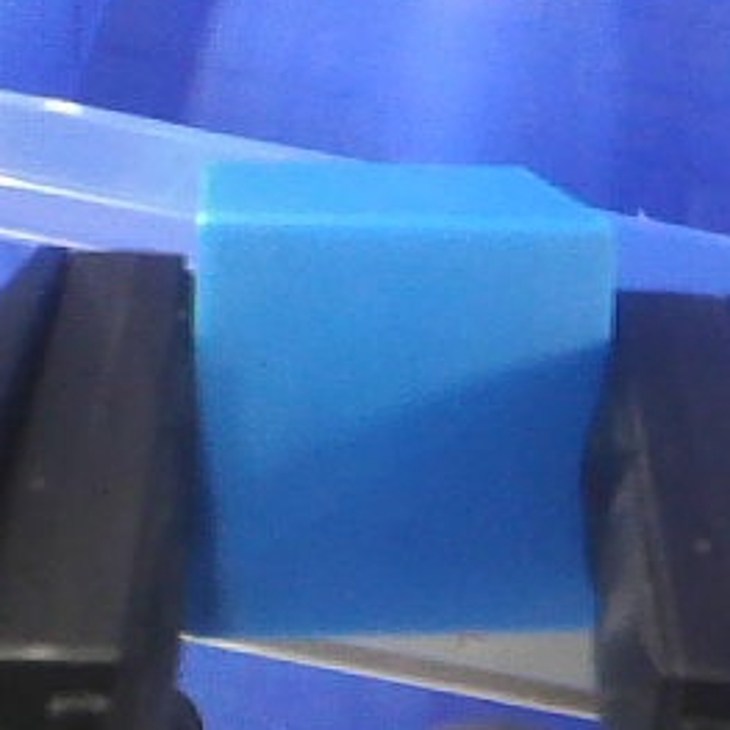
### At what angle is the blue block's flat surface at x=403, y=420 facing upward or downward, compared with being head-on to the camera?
Down by 34°

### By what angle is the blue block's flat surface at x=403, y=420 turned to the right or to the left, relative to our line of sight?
Right by 6°

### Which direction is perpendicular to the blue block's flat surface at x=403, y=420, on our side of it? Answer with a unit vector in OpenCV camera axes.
[0.07, 0.53, -0.85]

